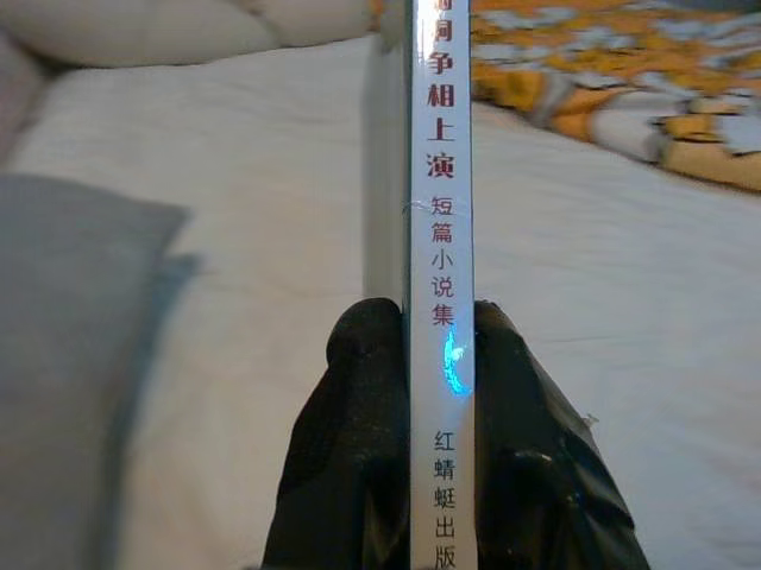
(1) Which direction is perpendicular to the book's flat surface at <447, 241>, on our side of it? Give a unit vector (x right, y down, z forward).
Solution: [0.07, -0.22, -0.97]
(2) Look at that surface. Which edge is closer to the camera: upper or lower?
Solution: The lower edge.
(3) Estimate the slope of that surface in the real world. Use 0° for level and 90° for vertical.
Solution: 38°.
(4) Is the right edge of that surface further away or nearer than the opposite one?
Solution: Further away.
